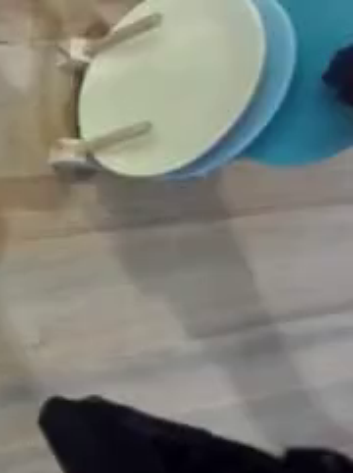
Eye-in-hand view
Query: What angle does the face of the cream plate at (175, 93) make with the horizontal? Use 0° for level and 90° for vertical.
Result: 79°
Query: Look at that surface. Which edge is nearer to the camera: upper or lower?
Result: lower
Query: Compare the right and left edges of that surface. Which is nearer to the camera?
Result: right
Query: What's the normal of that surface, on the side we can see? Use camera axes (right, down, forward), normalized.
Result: (-0.51, -0.15, -0.85)
